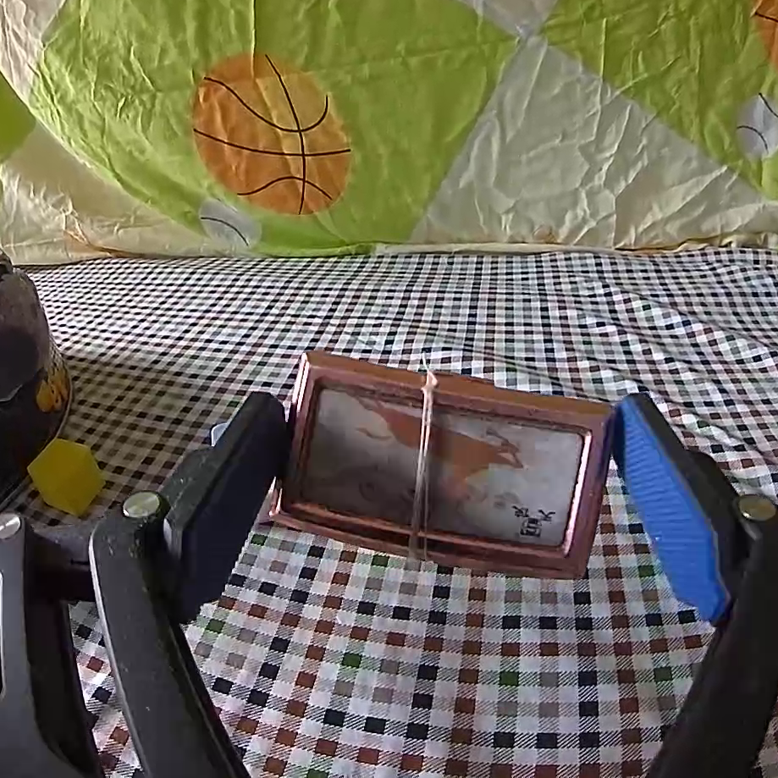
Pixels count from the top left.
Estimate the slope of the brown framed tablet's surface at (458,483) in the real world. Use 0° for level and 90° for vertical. 51°
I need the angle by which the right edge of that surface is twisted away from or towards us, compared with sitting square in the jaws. 1° towards us
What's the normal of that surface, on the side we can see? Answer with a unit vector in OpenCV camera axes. (-0.12, -0.07, -0.99)
